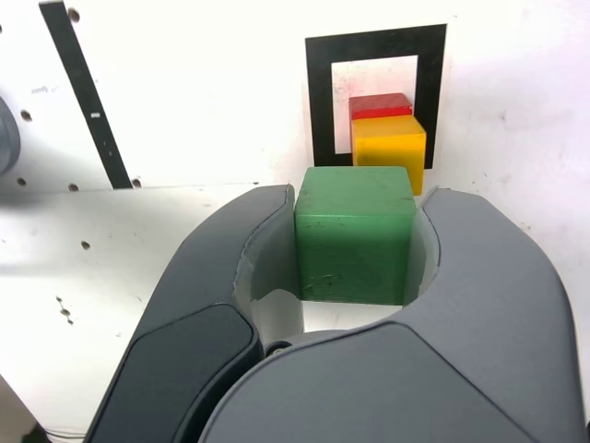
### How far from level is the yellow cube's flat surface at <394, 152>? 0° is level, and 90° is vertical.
6°

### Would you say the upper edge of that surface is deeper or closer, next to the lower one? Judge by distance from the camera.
closer

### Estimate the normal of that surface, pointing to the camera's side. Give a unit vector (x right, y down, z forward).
(-0.14, 0.44, -0.89)

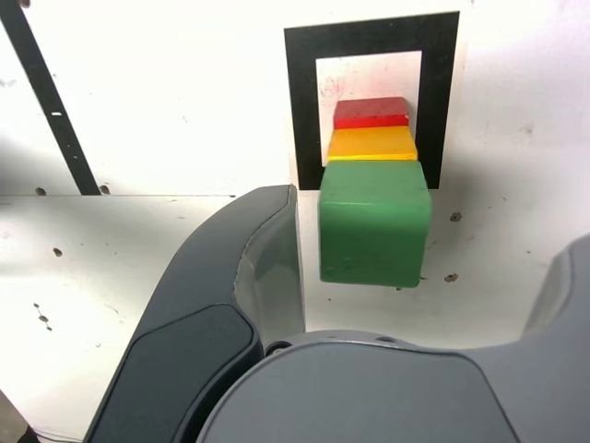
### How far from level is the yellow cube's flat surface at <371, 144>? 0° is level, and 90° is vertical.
89°

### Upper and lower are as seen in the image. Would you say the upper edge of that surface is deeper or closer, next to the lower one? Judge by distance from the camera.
deeper

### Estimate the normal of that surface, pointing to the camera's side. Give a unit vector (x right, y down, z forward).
(-0.11, -0.84, -0.53)

